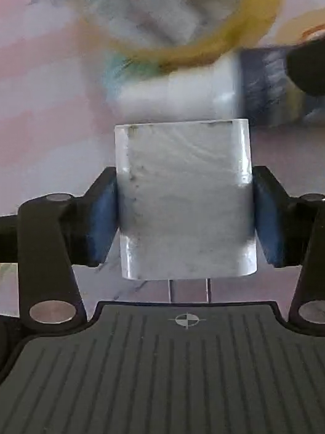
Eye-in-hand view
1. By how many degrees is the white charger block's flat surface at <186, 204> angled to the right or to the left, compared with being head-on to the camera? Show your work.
Normal (right, down, forward): x=-0.11, y=0.15, z=-0.98
Result: 3° left
